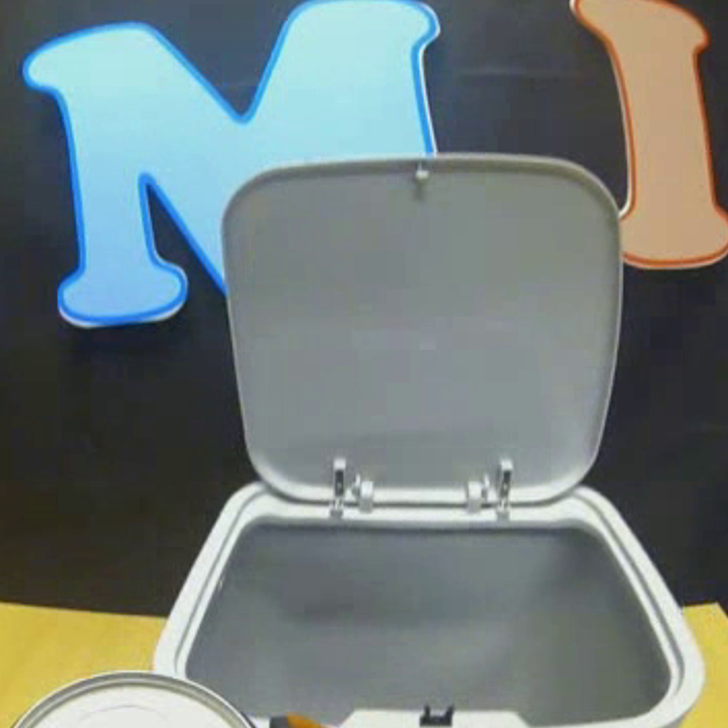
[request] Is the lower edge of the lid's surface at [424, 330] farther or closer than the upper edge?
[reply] Farther.
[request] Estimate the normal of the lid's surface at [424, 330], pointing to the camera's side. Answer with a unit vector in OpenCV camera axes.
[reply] x=-0.02, y=0.36, z=-0.93
